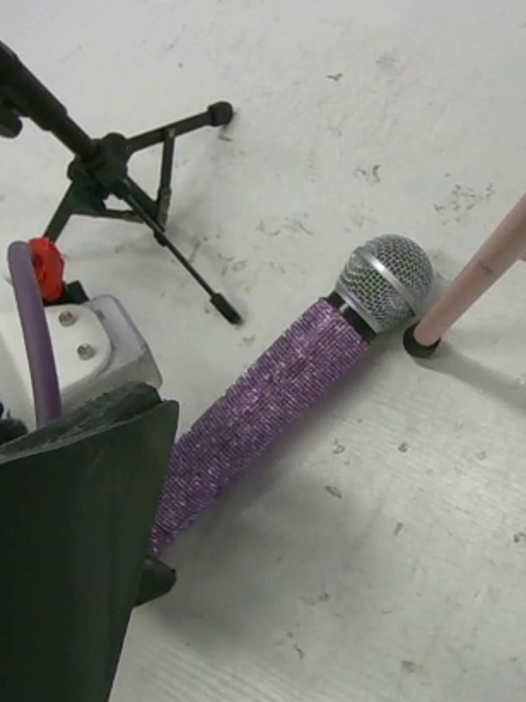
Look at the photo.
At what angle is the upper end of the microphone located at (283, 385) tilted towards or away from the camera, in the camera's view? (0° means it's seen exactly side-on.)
towards the camera by 8 degrees

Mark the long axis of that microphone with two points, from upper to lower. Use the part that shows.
(419, 247) and (136, 535)

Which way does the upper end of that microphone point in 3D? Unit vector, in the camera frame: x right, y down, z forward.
[0.69, -0.71, -0.12]

